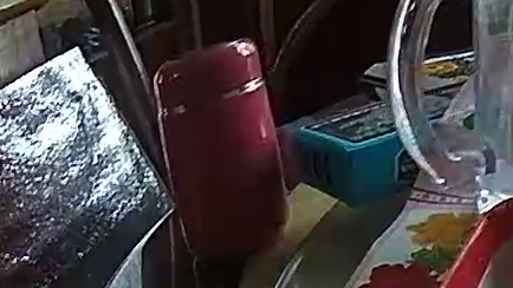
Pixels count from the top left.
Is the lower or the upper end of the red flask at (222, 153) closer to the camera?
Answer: Upper
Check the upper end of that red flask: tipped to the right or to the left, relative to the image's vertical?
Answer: Left
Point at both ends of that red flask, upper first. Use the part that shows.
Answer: (208, 44) and (242, 261)
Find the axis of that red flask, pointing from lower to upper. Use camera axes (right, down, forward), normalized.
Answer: (-0.20, -0.97, -0.16)
